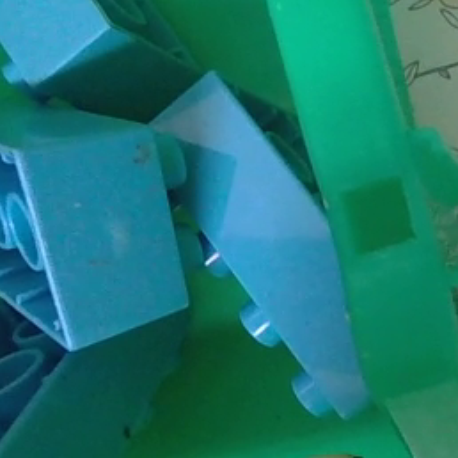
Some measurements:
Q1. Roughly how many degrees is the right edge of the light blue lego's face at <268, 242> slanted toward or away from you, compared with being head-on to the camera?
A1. toward me by 24°

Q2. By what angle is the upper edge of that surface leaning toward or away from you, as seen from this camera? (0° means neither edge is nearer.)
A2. away from me by 3°

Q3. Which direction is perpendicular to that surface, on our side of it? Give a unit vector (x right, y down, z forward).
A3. (-0.46, -0.06, -0.89)

